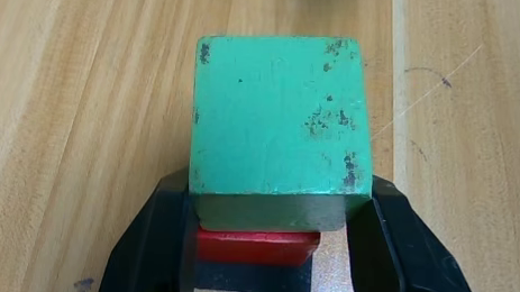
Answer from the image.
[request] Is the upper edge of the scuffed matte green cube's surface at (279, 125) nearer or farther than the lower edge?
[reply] farther
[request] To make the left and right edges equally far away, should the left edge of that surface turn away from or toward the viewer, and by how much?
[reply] turn it away from the viewer by 5 degrees
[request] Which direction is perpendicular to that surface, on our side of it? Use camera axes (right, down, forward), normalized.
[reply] (0.04, -0.36, -0.93)
